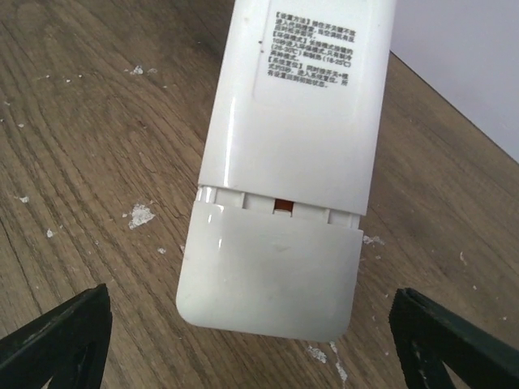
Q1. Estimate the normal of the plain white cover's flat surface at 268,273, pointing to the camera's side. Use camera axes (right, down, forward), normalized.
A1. x=0.12, y=-0.02, z=-0.99

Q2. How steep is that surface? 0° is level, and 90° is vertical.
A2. 32 degrees

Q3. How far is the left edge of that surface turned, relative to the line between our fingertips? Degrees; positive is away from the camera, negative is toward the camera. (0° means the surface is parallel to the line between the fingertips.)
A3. -7

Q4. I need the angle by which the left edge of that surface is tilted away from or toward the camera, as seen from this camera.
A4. 9 degrees toward the camera

